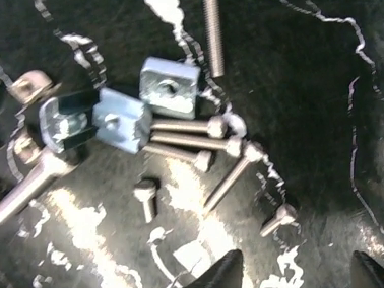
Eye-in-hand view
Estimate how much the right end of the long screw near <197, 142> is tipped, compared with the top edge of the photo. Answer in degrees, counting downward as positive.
7
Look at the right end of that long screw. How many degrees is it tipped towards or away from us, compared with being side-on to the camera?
15 degrees towards us
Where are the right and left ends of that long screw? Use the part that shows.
<241, 147> and <150, 136>
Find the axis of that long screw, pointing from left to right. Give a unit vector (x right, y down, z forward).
[0.96, 0.10, -0.27]
